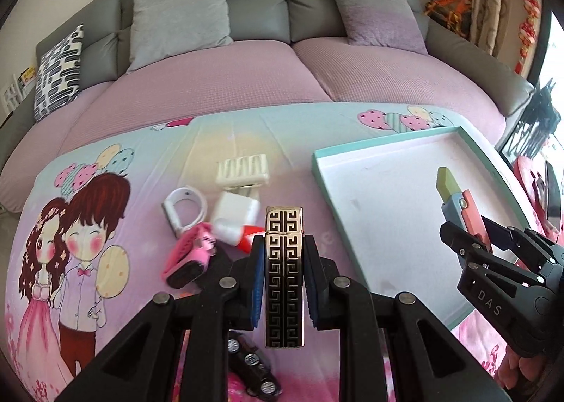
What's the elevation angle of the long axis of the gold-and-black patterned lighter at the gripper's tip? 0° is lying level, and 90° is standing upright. 12 degrees.
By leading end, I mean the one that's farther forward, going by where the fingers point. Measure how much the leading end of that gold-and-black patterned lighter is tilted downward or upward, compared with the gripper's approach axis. 50 degrees up.
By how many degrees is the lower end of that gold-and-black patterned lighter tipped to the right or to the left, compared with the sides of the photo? 1 degree left.
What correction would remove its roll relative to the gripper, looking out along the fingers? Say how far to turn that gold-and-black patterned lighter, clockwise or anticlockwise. Turn it 1 degree anticlockwise.
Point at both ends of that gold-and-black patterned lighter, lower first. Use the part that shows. <283, 349> and <285, 206>
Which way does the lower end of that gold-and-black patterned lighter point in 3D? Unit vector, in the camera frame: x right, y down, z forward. [-0.02, 0.93, -0.35]
